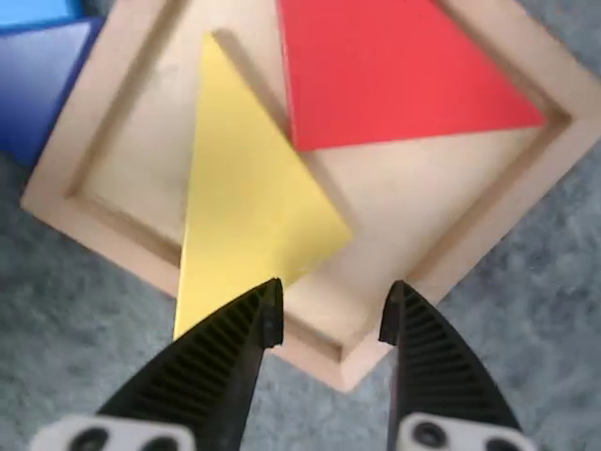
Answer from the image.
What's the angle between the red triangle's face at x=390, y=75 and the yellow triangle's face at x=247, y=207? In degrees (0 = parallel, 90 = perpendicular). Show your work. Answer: Normal (right, down, forward): x=0.00, y=0.36, z=-0.93
Other normal: x=0.03, y=0.37, z=-0.93
Result: 2°
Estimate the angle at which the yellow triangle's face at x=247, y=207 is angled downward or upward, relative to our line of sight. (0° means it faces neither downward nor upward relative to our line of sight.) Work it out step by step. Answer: Normal (right, down, forward): x=0.03, y=0.37, z=-0.93
Result: 19° downward
